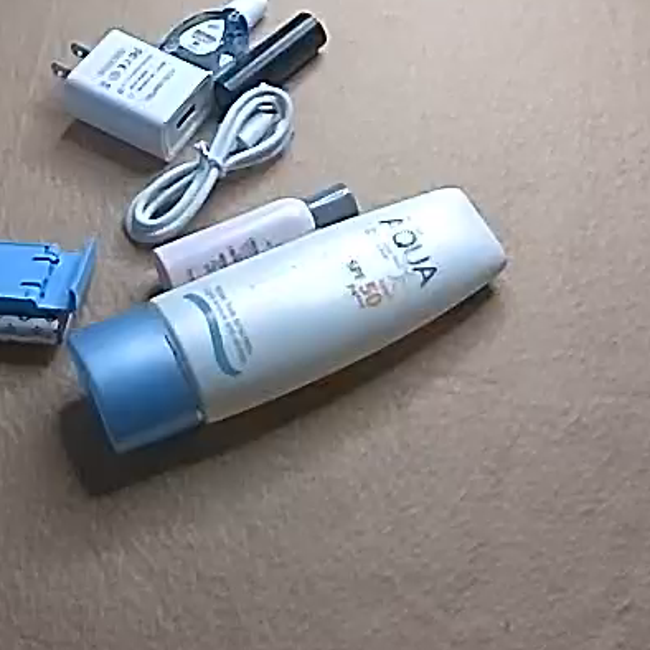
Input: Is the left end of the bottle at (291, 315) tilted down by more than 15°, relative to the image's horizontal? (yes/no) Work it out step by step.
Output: Ends: left (90, 400); right (489, 221)
Result: Yes
